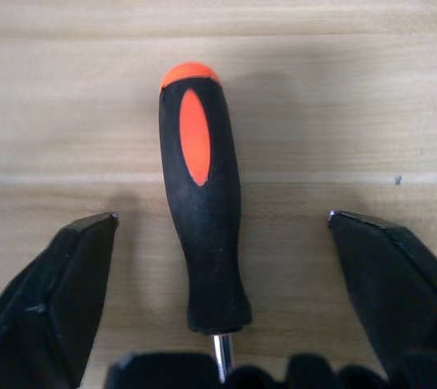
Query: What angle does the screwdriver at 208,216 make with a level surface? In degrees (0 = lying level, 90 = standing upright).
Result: 9 degrees.
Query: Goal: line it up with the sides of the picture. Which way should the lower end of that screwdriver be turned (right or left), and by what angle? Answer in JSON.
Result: {"turn": "left", "degrees": 7}
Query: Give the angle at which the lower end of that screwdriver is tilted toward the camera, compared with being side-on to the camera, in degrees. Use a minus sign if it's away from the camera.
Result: 7
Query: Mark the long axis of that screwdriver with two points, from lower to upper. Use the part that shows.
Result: 229,380 and 188,62
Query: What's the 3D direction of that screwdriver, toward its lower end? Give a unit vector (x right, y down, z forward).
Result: [0.13, 0.98, -0.17]
